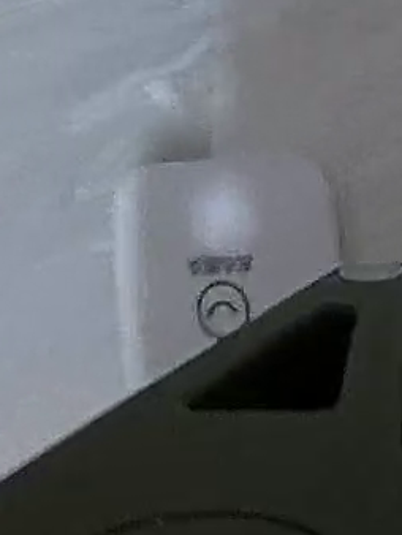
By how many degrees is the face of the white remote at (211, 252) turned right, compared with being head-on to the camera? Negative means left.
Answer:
-18
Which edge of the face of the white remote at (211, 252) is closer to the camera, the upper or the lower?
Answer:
Lower
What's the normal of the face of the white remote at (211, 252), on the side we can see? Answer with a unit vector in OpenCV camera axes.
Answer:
[-0.31, -0.20, -0.93]
